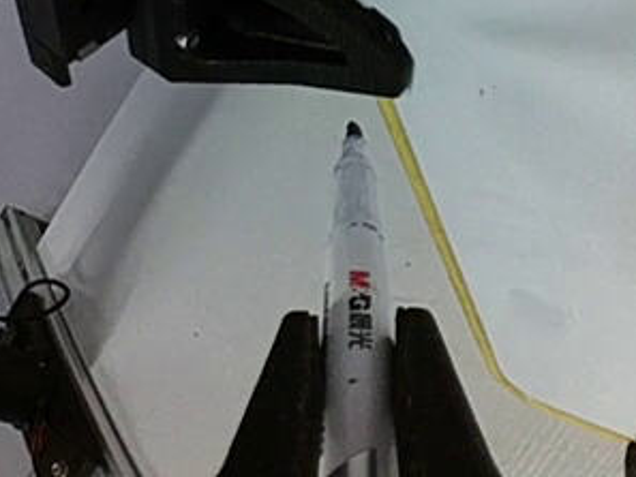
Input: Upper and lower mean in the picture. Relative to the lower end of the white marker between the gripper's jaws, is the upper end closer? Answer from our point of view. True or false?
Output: false
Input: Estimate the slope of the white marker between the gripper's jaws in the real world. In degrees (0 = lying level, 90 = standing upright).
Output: 25°
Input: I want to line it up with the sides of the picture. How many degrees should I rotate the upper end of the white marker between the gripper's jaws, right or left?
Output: turn it right by 1°
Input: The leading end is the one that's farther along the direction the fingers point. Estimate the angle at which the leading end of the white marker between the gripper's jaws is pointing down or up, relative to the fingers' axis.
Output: down by 9°
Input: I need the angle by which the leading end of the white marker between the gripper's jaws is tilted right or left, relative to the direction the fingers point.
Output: left by 1°
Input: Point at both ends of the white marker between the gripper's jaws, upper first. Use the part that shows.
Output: (354,122) and (360,476)
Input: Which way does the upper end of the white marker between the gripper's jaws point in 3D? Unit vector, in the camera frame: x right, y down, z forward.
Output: x=0.04, y=-0.62, z=0.78
